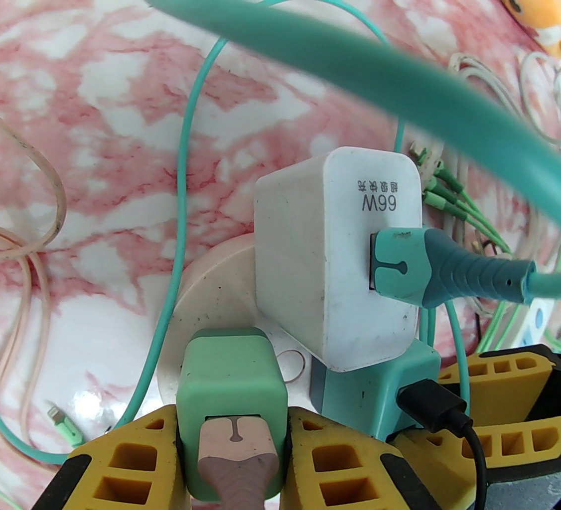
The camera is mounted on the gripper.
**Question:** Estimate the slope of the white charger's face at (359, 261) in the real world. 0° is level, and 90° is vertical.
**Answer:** 2°

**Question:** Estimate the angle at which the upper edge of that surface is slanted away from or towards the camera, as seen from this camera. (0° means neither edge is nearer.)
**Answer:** Towards by 7°

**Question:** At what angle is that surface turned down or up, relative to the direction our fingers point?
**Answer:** Up by 22°

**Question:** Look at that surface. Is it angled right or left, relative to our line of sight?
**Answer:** Right

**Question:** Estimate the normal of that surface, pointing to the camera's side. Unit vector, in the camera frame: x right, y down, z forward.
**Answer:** (0.30, 0.09, -0.95)

